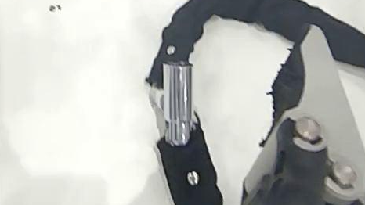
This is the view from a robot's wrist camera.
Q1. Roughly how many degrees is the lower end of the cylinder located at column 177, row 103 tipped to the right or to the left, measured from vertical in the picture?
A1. 2 deg to the right

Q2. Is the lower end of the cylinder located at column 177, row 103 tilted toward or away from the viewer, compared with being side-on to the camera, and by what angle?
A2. 9 deg away from the viewer

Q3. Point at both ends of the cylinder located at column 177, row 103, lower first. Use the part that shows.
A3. column 178, row 146 and column 175, row 62

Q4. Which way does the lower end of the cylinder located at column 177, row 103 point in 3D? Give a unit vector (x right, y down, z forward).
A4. x=0.02, y=0.99, z=0.15

